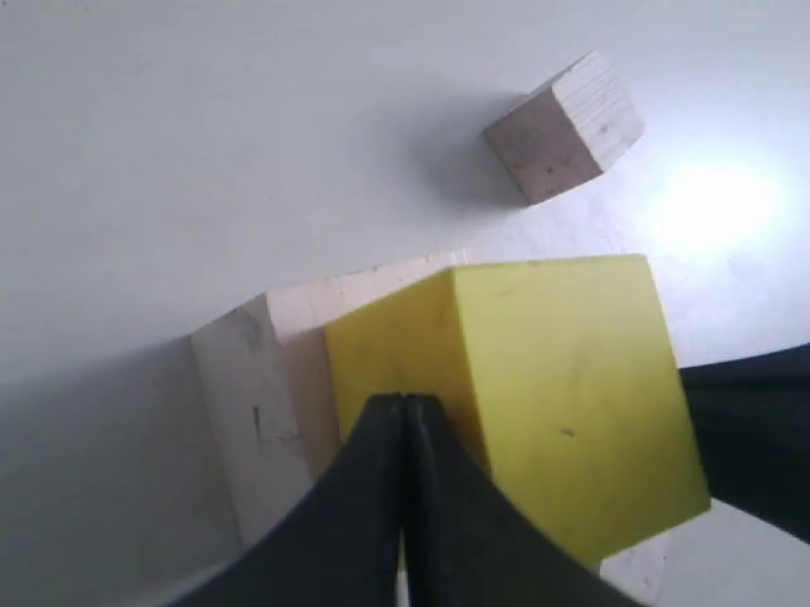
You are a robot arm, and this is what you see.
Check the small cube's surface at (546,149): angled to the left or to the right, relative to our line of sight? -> To the left.
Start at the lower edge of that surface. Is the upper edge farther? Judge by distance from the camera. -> No.
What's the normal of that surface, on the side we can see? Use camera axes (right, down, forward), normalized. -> x=-0.61, y=0.59, z=-0.54
